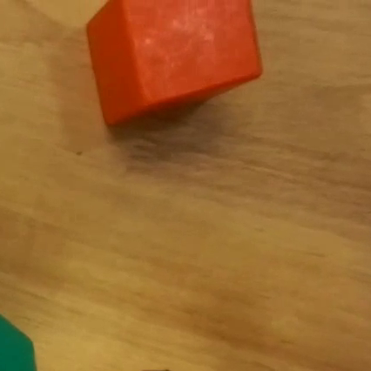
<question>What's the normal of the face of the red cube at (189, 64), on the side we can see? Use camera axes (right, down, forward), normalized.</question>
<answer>x=0.40, y=-0.05, z=-0.92</answer>
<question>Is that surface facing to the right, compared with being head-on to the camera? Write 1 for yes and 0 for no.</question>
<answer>1</answer>
